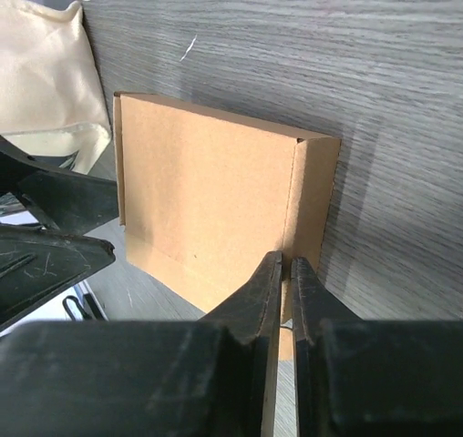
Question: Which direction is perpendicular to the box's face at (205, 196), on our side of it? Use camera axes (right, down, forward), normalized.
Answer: x=-0.72, y=0.23, z=-0.66

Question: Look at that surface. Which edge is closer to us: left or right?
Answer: the right edge

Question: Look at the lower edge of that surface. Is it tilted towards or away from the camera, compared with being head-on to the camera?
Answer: away from the camera

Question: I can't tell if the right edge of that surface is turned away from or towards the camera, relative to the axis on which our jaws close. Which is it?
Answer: towards the camera

